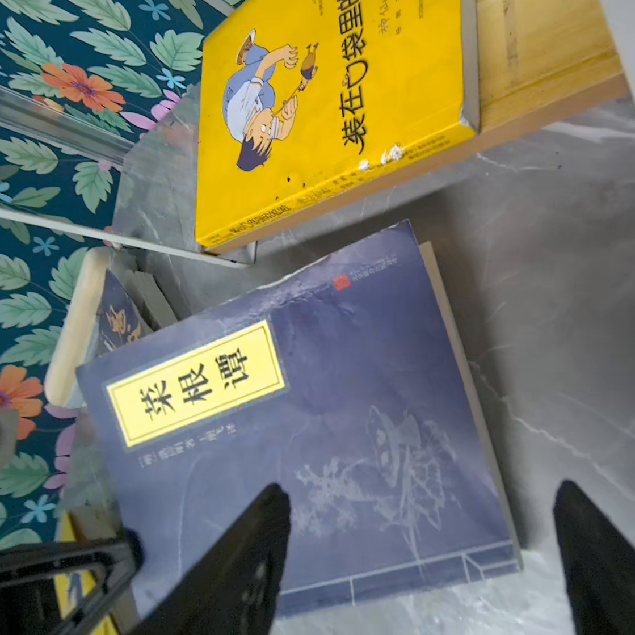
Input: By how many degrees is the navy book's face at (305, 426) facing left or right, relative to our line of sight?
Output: Left by 31 degrees.
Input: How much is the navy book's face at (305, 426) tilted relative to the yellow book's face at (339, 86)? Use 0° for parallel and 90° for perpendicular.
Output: 24 degrees.
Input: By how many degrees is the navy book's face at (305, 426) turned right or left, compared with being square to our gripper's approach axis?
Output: Left by 17 degrees.
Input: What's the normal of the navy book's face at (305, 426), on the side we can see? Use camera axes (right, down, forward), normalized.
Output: [-0.48, 0.05, -0.88]
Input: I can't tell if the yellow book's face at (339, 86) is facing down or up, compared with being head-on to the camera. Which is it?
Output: Up.
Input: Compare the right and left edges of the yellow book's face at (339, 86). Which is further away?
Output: Left.
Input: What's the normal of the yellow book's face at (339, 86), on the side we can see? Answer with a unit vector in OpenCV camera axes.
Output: [-0.78, -0.10, -0.62]
